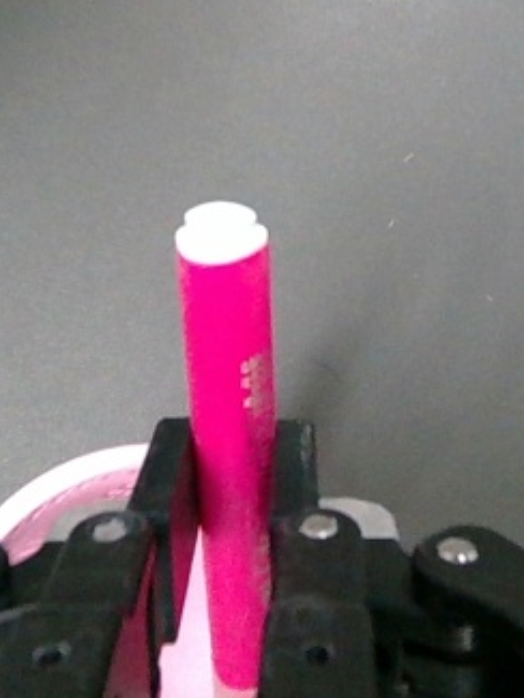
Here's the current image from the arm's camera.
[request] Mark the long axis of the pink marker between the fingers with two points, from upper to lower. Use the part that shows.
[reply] column 218, row 202 and column 243, row 695
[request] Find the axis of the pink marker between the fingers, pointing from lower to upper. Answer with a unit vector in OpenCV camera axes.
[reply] x=-0.03, y=-0.85, z=-0.52
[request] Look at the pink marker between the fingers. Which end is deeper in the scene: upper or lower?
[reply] lower
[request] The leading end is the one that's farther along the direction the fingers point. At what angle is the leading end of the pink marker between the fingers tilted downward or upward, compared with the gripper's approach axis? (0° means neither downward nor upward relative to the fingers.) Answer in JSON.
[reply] {"direction": "down", "degrees": 74}
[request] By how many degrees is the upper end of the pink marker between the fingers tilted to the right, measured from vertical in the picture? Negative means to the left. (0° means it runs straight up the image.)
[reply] -3
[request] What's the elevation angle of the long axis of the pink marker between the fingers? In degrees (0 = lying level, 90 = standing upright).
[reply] 40°
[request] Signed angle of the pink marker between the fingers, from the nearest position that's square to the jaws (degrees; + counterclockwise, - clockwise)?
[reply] 0
